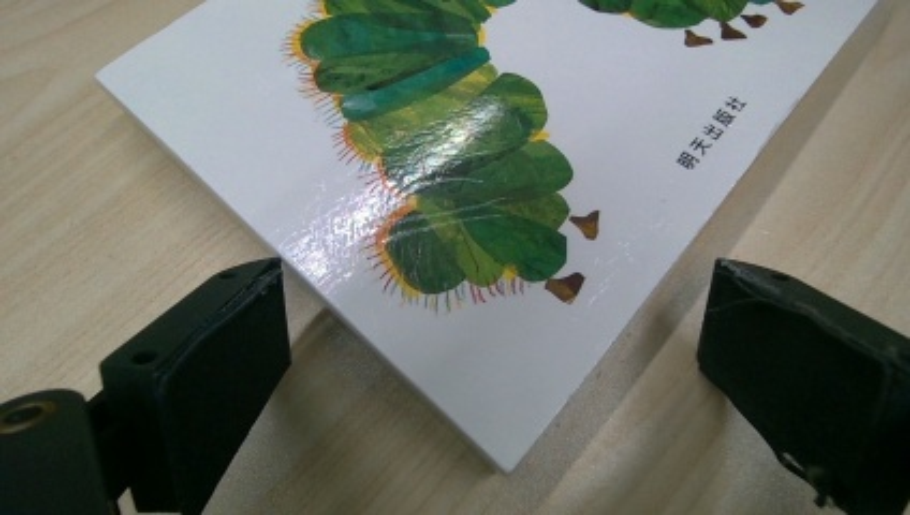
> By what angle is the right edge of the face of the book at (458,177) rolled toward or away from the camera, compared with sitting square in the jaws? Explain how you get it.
Normal (right, down, forward): (0.02, -0.37, -0.93)
Line between the fingertips: (1.00, 0.00, 0.00)
Result: away from the camera by 1°
